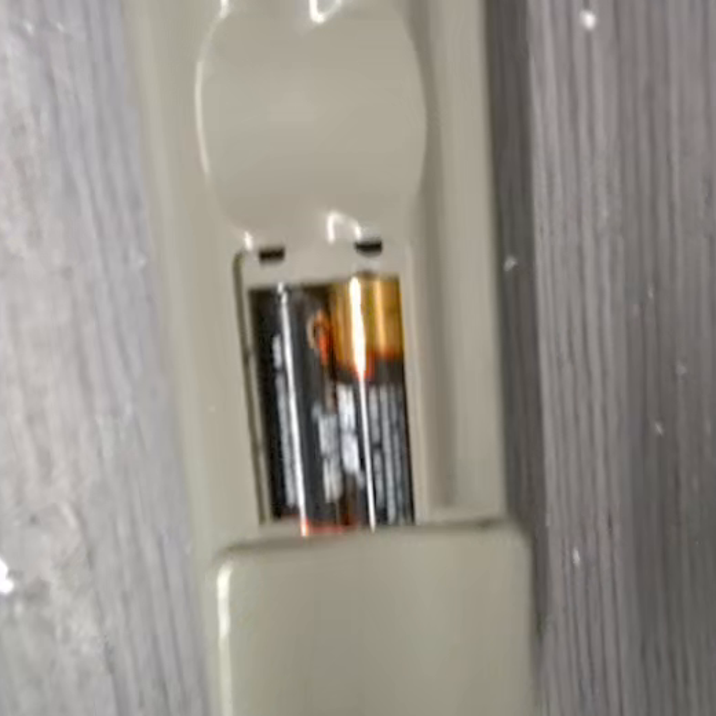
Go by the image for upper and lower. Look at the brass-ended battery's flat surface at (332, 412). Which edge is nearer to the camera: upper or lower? upper
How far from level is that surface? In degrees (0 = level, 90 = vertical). 3°
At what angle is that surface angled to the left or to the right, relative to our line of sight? left by 3°
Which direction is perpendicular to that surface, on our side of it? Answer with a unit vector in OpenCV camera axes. [-0.03, 0.16, -0.99]
